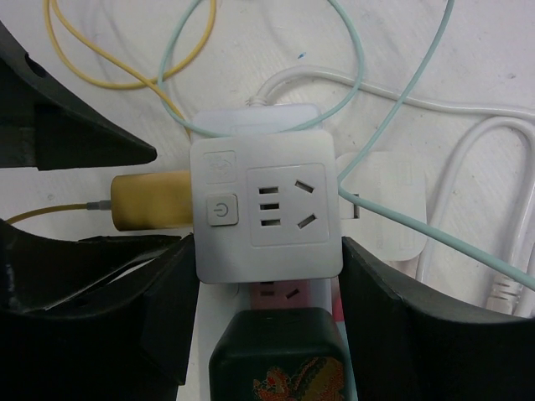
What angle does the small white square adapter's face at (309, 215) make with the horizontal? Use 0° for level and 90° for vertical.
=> 0°
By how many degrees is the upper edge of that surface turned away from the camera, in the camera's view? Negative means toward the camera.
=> 1
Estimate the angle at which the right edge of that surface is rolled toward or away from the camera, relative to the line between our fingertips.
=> Toward by 5°
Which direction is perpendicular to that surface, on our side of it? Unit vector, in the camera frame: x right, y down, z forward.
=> x=-0.11, y=-0.05, z=-0.99
